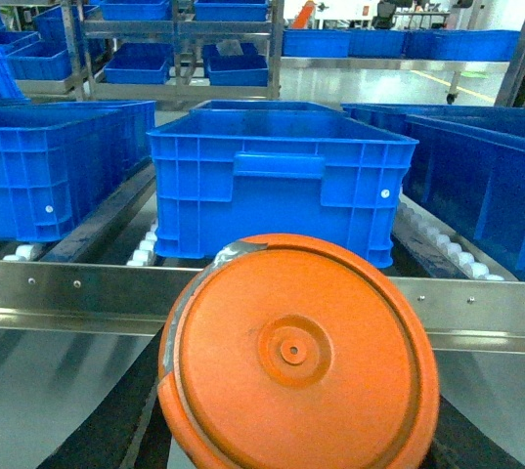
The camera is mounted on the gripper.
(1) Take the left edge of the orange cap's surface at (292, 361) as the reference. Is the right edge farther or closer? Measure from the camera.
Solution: Farther.
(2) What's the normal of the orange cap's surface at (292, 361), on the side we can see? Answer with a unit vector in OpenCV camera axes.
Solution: (0.10, -0.28, -0.95)
